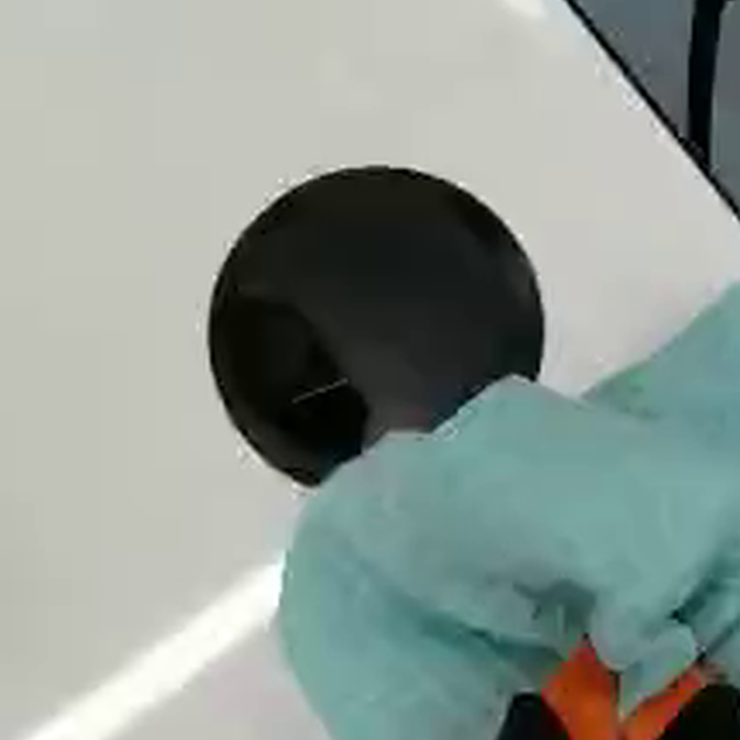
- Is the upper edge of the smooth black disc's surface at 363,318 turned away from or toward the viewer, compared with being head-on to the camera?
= away
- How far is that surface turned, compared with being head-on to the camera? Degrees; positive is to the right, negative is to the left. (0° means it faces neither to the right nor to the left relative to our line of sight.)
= -18
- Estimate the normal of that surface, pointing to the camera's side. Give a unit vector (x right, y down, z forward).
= (-0.29, -0.22, -0.93)
